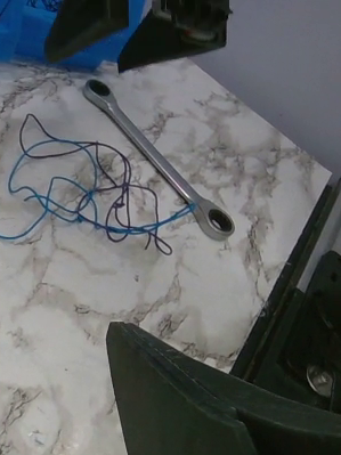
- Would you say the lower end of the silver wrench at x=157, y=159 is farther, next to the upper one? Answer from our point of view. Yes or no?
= No
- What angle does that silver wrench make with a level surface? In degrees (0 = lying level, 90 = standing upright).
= 0 degrees
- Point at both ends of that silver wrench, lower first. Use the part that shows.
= x=228, y=236 and x=87, y=82
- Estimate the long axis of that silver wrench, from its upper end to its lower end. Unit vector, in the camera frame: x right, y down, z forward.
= (0.63, 0.76, -0.15)
